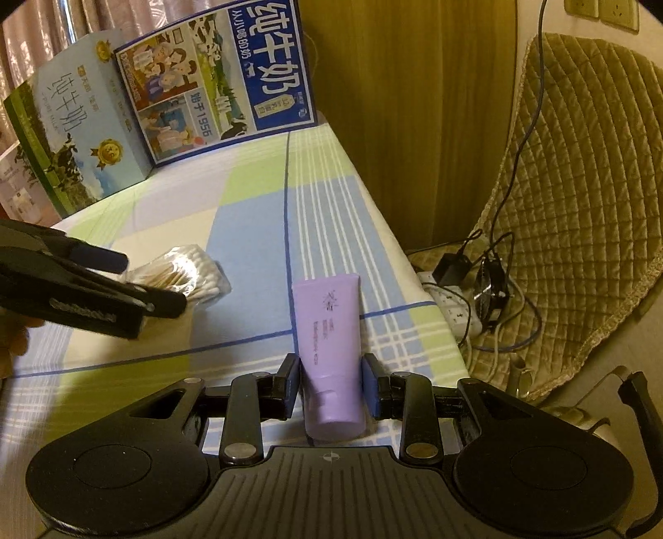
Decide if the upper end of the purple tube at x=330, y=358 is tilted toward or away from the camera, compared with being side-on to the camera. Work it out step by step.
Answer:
Ends: upper x=323, y=275; lower x=337, y=440
Axis, lower to upper (right, down, forward): (-0.07, -0.75, 0.66)
Result: Away from the camera.
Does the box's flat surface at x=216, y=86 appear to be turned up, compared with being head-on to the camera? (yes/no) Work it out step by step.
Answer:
Normal (right, down, forward): (0.10, 0.69, -0.71)
Result: No.
